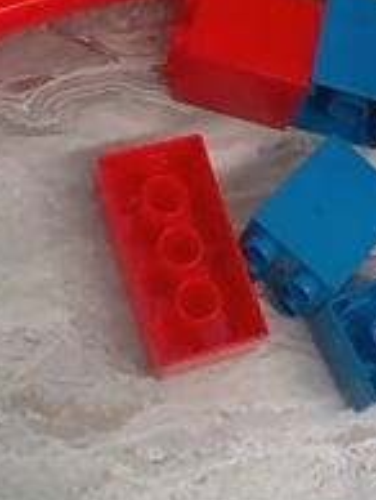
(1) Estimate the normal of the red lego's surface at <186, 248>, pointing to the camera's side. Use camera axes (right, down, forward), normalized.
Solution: [0.07, -0.34, -0.94]
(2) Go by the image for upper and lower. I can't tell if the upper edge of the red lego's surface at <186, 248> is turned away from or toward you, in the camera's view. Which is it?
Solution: Away from me
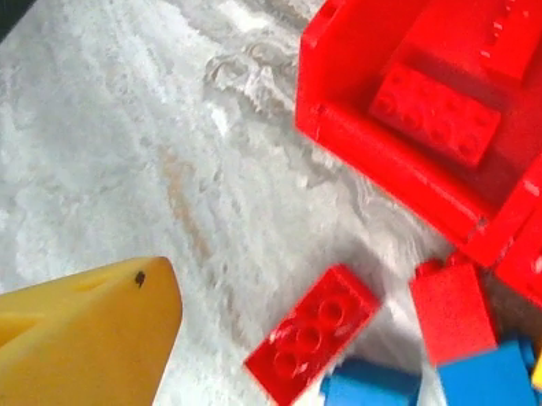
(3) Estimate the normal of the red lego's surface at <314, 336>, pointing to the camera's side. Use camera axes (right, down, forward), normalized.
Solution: [-0.43, -0.04, -0.90]
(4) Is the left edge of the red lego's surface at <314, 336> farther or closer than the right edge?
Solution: Farther
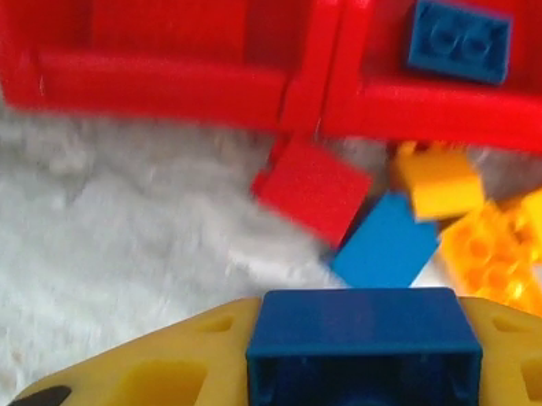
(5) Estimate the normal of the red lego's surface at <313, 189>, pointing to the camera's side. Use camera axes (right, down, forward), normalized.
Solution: [0.05, -0.04, -1.00]
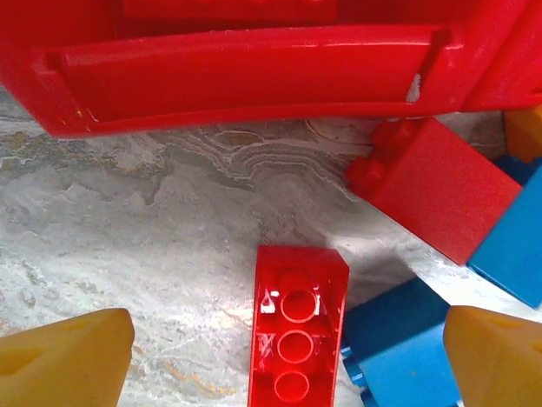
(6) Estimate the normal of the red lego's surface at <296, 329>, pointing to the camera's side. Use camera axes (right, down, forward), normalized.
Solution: [0.00, 0.22, -0.98]
